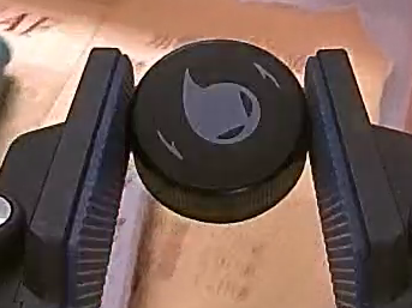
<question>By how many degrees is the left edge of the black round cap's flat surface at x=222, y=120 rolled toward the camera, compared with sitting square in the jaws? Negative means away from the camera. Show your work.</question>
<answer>Normal (right, down, forward): [-0.03, -0.26, -0.96]
Line between the fingertips: [1.00, 0.01, -0.02]
Result: -1</answer>
